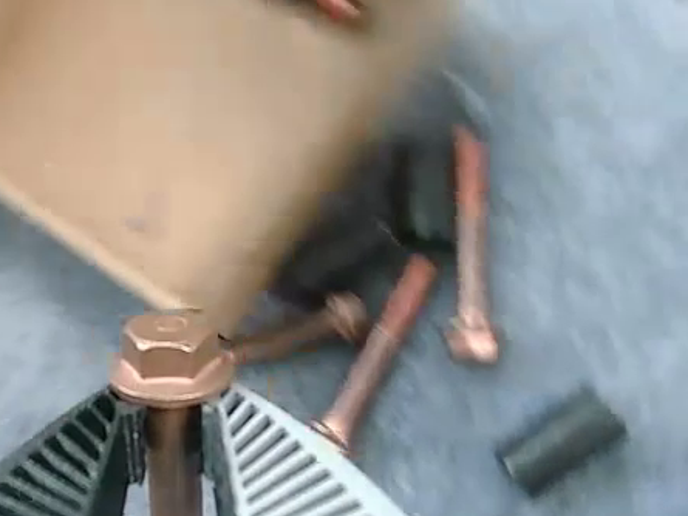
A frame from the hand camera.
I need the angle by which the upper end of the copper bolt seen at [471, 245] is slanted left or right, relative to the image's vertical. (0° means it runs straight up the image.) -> left by 1 degree
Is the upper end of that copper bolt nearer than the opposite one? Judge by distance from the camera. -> no
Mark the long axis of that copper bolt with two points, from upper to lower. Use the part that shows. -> [470, 125] and [473, 363]
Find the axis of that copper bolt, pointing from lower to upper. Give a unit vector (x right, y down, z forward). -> (0.02, -0.96, 0.29)
